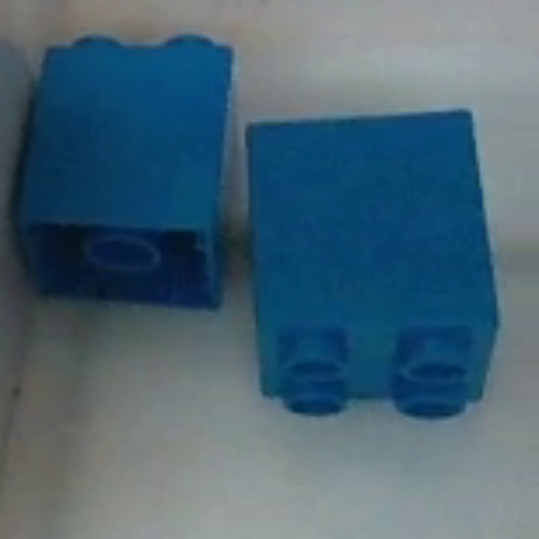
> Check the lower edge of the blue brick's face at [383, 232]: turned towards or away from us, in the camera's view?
towards
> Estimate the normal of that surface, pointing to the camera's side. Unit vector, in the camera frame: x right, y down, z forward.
[-0.02, -0.44, -0.90]
